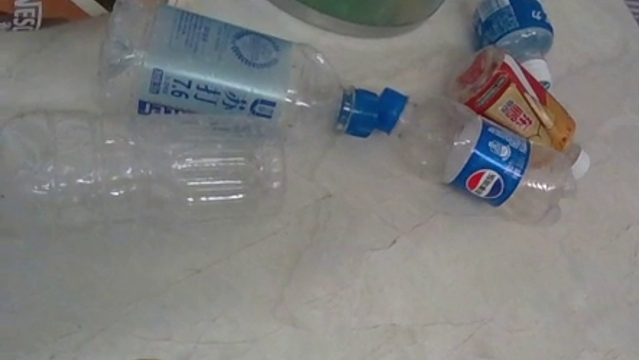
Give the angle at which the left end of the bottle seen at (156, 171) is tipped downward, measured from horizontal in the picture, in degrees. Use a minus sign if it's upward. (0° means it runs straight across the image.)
0
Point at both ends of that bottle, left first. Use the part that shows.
(0, 172) and (284, 170)
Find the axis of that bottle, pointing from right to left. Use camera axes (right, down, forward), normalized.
x=-0.94, y=0.01, z=-0.34
